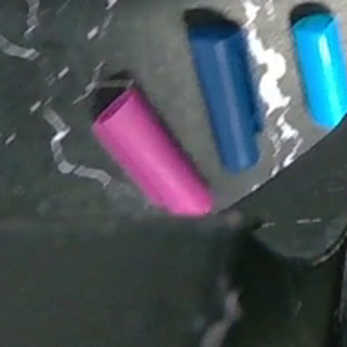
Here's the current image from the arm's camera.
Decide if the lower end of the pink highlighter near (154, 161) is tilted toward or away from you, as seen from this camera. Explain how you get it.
Ends: lower (204, 216); upper (105, 105)
Axis, upper to lower (right, down, forward): x=0.56, y=0.65, z=0.52
Result: Away from me

